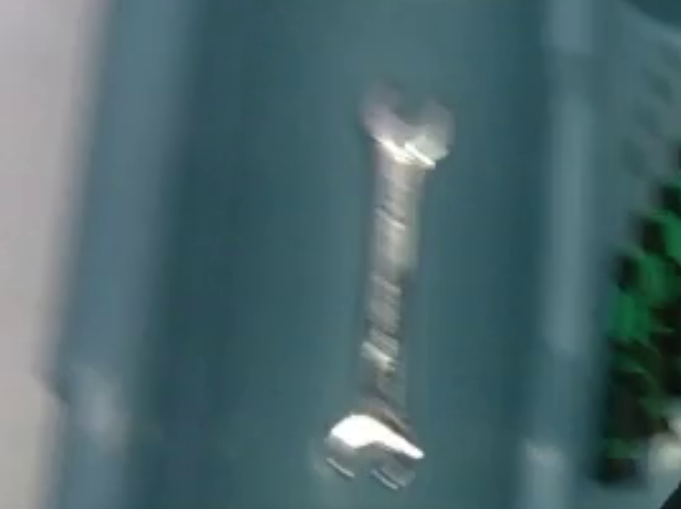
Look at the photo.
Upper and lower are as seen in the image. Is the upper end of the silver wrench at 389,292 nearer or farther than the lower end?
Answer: farther
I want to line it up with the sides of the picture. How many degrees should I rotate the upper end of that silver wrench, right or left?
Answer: turn it left by 6 degrees
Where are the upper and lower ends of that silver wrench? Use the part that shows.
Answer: 411,98 and 368,486
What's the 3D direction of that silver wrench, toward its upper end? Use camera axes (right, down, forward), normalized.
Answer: x=0.12, y=-0.96, z=0.24
